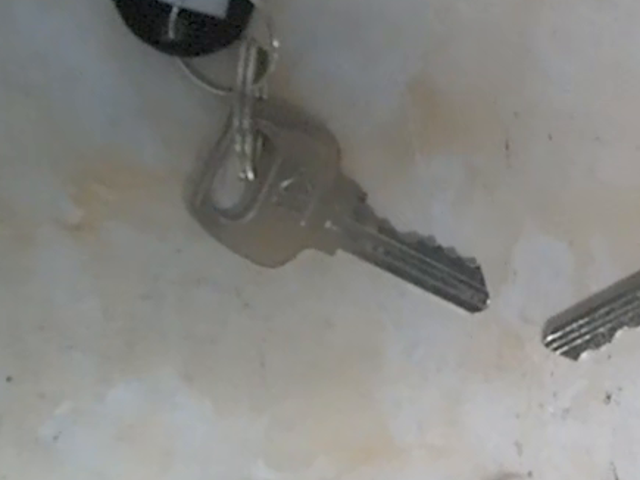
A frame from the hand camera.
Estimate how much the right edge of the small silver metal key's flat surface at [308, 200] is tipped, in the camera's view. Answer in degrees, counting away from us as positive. 1
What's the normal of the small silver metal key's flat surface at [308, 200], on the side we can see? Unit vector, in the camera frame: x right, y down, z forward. [0.03, 0.01, -1.00]
